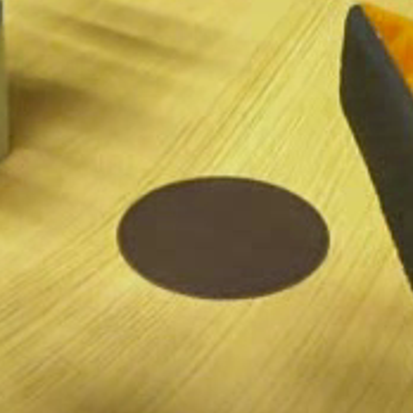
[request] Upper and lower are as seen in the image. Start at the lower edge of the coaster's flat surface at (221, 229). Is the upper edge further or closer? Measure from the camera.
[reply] further
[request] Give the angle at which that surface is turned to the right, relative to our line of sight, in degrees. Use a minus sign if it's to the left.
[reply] 1
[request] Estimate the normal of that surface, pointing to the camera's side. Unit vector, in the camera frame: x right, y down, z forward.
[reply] (0.00, -0.60, -0.80)
